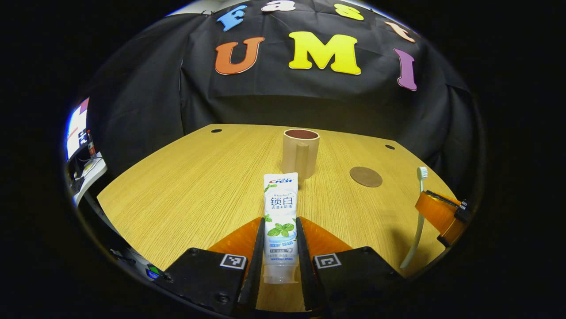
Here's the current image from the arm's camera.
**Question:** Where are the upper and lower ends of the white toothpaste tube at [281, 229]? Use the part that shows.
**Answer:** [281, 172] and [281, 284]

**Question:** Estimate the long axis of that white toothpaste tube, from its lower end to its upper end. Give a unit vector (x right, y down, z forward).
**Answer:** [-0.01, -0.80, 0.61]

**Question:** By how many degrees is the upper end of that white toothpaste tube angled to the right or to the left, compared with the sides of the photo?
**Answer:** 0 degrees

